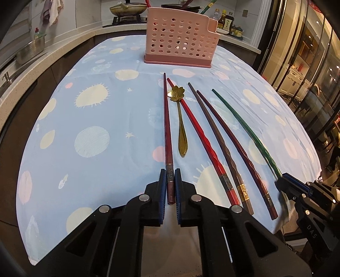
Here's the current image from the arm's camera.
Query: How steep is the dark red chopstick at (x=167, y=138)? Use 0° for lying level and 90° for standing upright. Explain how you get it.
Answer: Ends: upper (x=164, y=72); lower (x=171, y=204)
Axis, lower to upper (right, down, forward): [-0.06, -0.81, 0.59]
Up: [0.13, -0.58, -0.81]
Result: 1°
